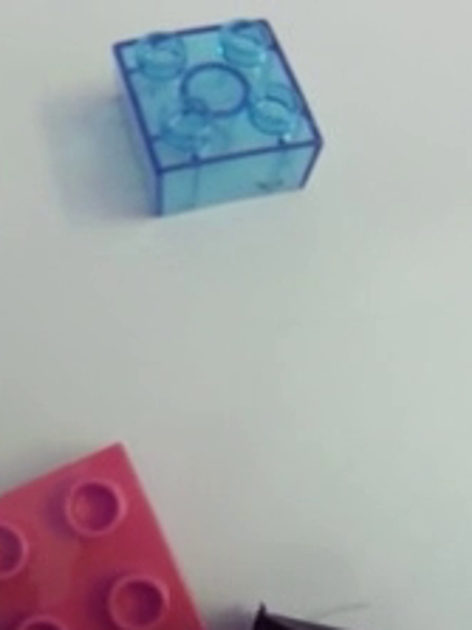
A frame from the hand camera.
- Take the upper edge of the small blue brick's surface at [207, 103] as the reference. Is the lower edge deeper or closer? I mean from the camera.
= Closer
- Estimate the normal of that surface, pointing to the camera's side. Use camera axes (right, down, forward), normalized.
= x=0.15, y=-0.22, z=-0.96
